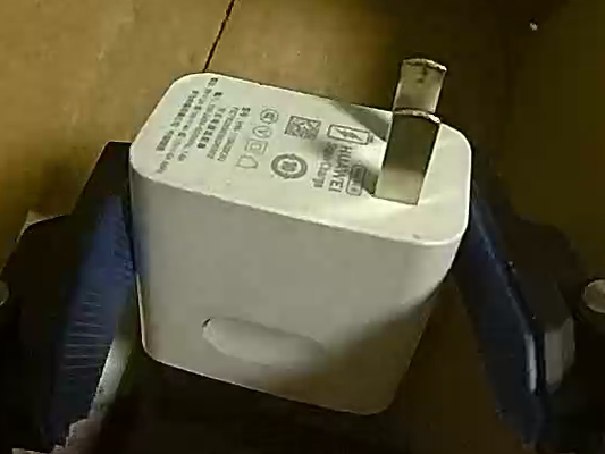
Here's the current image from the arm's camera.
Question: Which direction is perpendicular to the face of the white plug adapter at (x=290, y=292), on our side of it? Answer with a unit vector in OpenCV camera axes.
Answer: (-0.16, 0.71, -0.69)

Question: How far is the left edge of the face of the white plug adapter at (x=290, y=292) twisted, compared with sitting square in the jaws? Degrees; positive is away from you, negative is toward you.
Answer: 10

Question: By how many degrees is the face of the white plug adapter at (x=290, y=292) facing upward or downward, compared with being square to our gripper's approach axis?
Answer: down by 11 degrees

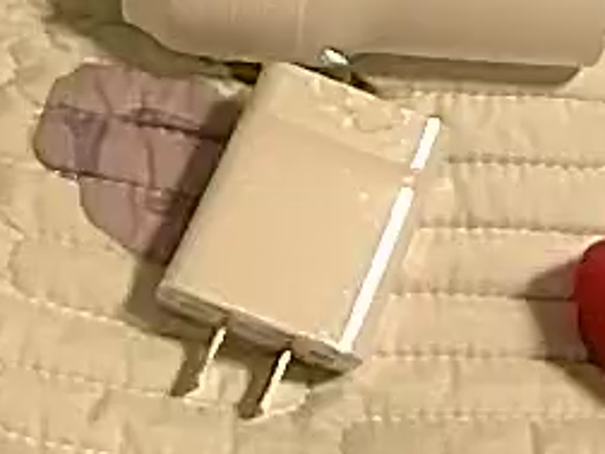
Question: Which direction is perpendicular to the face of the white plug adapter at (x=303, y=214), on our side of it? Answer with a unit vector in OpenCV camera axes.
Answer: (0.14, -0.22, -0.97)

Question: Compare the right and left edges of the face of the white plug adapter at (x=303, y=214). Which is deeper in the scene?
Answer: right

